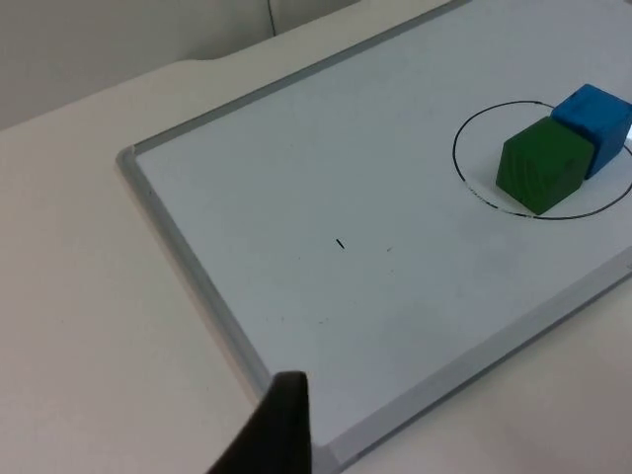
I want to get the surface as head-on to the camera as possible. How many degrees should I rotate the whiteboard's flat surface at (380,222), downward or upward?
turn it 42° downward
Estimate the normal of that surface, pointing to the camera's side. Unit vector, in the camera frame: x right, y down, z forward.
x=-0.12, y=-0.66, z=-0.75
